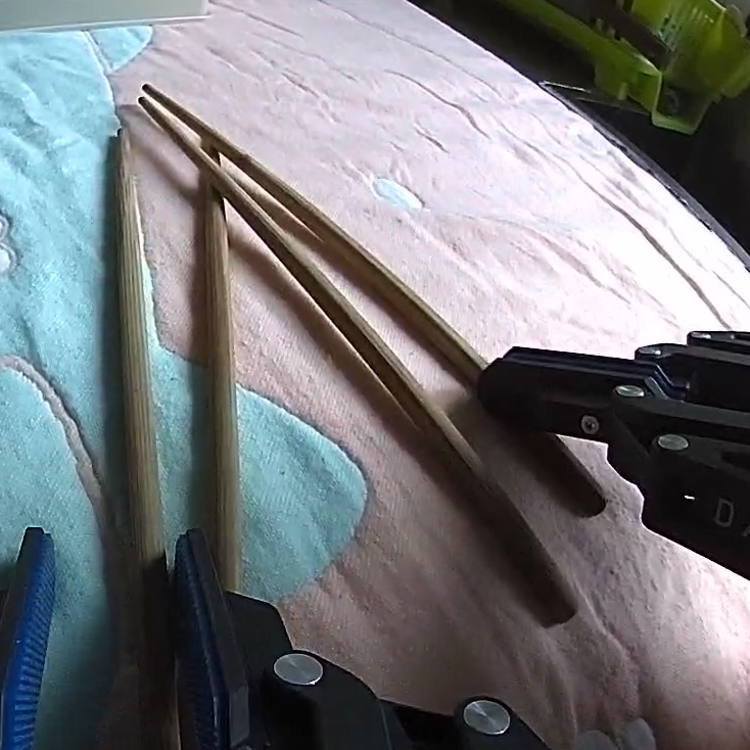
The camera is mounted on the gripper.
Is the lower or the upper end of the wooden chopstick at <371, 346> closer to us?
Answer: lower
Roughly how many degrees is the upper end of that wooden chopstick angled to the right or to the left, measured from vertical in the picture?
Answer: left by 40°
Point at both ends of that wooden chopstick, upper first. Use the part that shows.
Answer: <137, 100> and <568, 618>
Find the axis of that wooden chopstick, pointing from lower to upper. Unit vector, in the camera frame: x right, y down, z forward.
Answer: x=-0.60, y=-0.72, z=0.35
